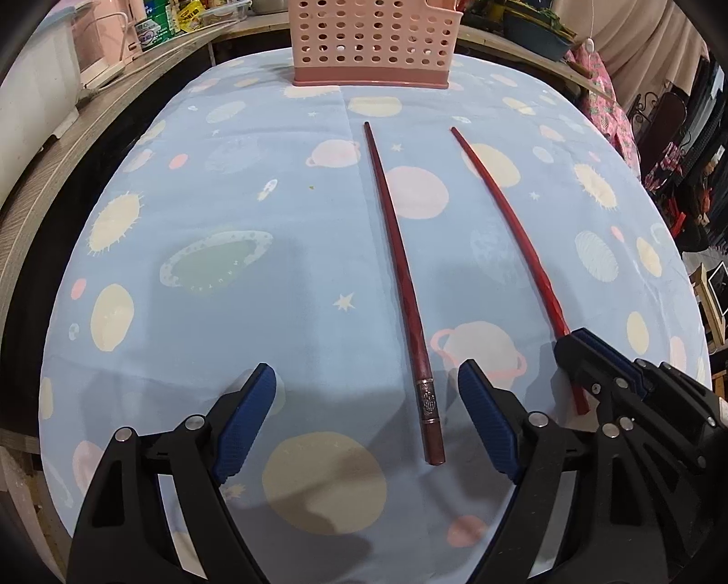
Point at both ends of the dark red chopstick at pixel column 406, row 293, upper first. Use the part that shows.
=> column 365, row 122 and column 437, row 465
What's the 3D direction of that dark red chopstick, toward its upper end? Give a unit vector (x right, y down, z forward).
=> x=-0.13, y=-0.90, z=0.42
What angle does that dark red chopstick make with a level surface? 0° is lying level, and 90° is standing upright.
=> 0°.
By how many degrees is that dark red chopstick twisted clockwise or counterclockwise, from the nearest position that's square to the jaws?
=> CCW by 10°.
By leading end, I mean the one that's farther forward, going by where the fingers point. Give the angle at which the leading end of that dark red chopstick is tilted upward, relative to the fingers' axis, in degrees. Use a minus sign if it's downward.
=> 49
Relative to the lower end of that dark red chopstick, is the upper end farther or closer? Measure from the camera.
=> Farther.
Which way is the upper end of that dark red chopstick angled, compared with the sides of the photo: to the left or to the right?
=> Left.
